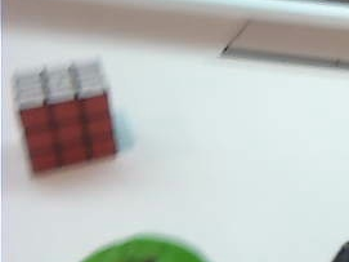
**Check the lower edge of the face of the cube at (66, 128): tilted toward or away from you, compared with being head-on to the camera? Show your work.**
Normal (right, down, forward): (0.27, 0.53, -0.81)
Result: away from me

